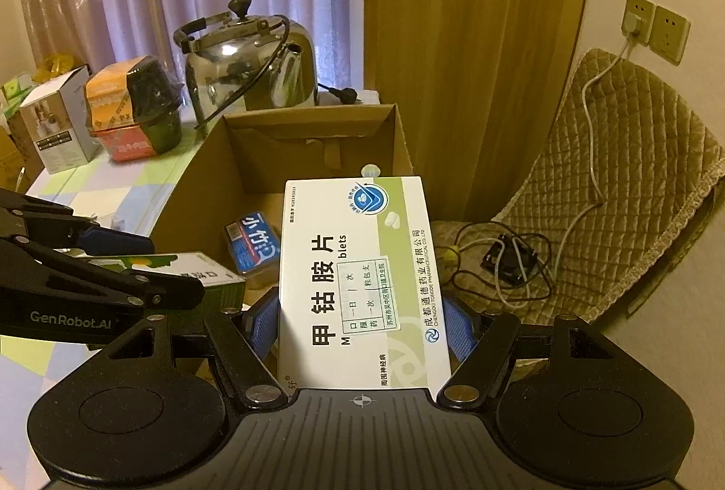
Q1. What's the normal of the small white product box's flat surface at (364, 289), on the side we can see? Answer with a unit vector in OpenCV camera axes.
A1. [0.03, -0.45, -0.89]

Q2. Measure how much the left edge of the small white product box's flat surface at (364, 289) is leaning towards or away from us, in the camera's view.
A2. Towards us by 2°

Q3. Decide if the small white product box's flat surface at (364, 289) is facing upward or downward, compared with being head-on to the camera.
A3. Upward

